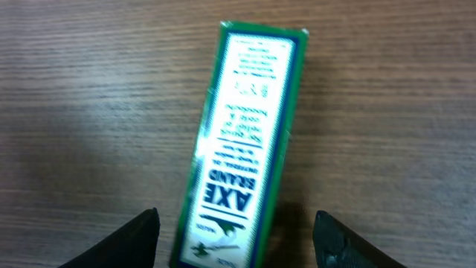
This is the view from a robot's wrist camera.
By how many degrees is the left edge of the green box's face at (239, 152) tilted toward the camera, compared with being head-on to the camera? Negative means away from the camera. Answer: -10
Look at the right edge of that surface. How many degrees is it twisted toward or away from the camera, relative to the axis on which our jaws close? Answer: Toward the camera by 11 deg.
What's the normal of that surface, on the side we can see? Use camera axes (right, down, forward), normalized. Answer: [-0.19, -0.10, -0.98]
